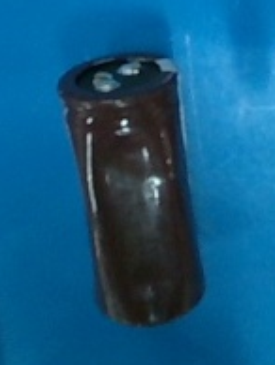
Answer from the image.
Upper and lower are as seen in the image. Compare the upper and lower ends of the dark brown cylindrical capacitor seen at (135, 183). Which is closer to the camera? Upper.
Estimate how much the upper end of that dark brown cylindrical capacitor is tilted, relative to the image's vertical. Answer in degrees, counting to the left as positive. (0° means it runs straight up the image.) 9
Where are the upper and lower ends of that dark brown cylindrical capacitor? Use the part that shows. (116, 56) and (157, 324)
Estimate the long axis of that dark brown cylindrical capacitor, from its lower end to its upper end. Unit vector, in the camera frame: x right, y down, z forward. (-0.14, -0.88, -0.45)
